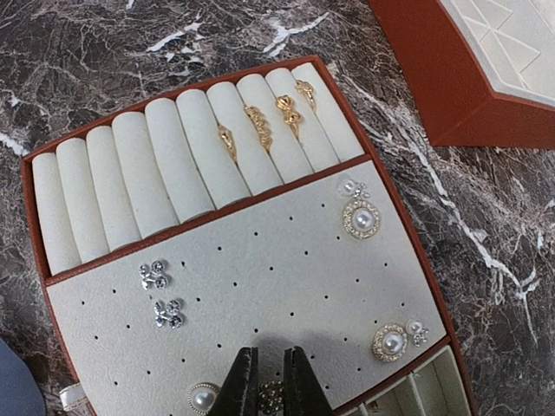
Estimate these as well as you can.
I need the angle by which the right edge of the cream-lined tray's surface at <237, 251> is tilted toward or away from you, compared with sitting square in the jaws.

Away from me by 8°

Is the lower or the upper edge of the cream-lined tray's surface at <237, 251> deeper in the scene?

The upper edge

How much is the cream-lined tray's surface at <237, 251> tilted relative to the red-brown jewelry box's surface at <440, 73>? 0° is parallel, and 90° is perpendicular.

89°

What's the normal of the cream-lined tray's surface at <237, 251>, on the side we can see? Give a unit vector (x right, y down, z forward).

(0.16, -0.29, -0.94)

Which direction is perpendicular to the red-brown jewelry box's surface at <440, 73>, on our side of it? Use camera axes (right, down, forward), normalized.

(-0.98, 0.10, -0.18)

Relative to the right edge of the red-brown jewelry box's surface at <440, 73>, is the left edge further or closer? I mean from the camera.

Further

